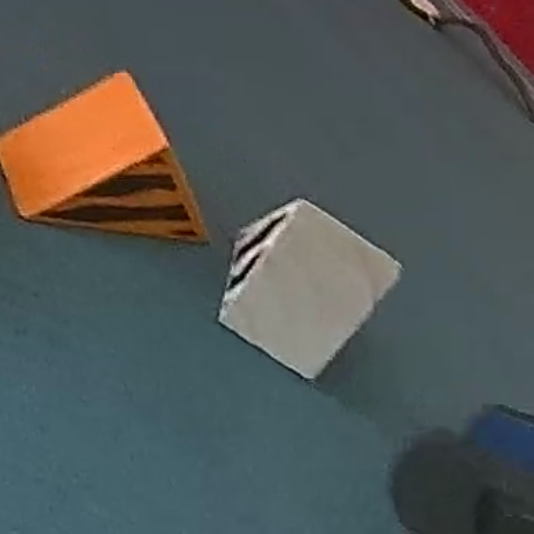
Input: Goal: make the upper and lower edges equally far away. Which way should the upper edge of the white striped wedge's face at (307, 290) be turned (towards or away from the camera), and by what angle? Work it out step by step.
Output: Normal (right, down, forward): (-0.13, 0.52, -0.85)
Result: turn it 33 deg away from the camera
